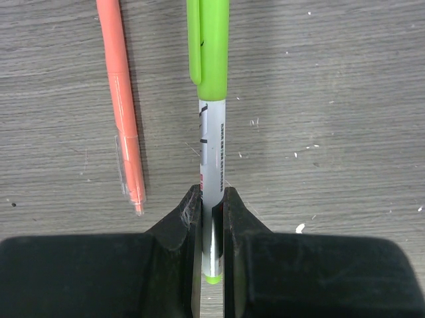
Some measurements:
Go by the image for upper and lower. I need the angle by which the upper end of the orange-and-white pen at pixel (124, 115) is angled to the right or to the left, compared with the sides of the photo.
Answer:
Left by 8°.
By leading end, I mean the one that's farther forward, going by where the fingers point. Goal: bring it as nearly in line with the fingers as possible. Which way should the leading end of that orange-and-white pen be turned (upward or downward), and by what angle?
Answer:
Turn it down by 62°.
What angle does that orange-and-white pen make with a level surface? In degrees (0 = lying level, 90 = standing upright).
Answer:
0°.
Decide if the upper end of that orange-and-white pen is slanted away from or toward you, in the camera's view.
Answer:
Toward.
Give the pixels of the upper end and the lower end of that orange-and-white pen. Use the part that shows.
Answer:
(108, 0) and (139, 214)
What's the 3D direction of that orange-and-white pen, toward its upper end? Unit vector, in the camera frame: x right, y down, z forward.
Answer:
[-0.02, -0.92, -0.39]
